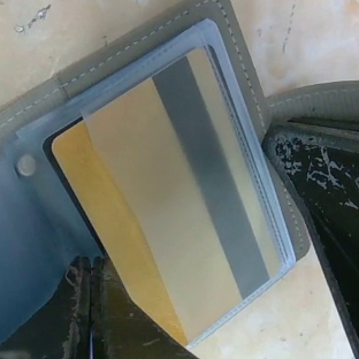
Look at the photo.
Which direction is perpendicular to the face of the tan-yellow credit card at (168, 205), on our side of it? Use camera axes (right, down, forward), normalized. [0.55, 0.20, -0.81]
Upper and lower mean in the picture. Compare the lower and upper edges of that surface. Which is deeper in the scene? Lower.
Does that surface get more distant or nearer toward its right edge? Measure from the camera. More distant.
